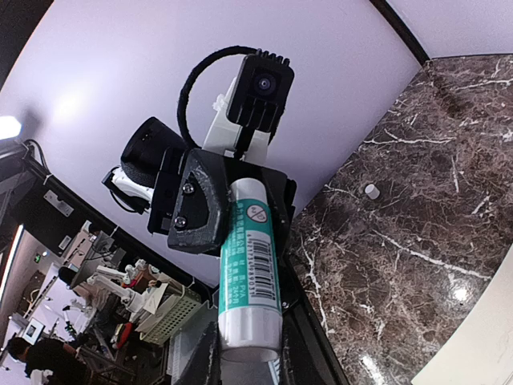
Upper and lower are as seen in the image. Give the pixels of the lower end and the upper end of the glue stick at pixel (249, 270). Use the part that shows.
(248, 361) and (250, 178)

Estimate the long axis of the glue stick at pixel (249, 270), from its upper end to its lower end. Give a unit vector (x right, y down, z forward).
[0.01, 0.68, -0.74]

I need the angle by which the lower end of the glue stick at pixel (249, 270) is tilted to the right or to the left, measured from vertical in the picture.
Left by 1°

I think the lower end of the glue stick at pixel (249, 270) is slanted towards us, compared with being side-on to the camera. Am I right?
Yes

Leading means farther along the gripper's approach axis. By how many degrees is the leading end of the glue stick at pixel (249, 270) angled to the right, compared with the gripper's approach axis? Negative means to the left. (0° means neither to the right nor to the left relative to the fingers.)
1

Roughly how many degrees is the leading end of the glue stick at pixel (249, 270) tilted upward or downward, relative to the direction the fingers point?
Up by 17°

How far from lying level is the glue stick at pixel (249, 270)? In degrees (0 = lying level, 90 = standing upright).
10°

